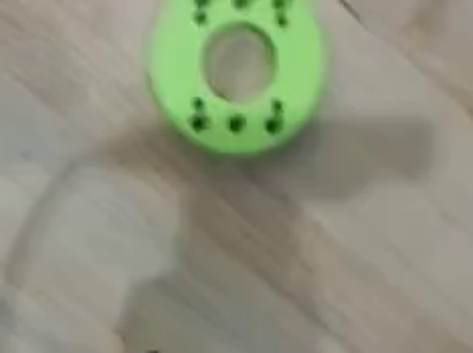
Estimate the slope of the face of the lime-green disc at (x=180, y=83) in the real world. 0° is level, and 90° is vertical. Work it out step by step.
Normal (right, down, forward): x=0.12, y=0.05, z=-0.99
Up: x=0.12, y=0.04, z=-0.99
Result: 1 degree
